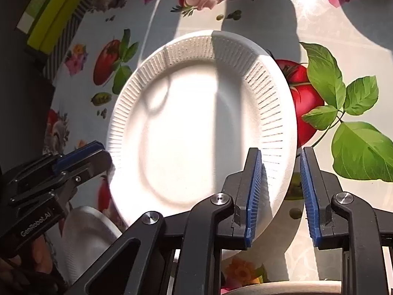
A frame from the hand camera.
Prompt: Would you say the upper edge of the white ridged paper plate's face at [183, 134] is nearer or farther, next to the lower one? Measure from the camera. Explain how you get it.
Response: Normal (right, down, forward): [-0.56, -0.18, -0.81]
Result: Farther

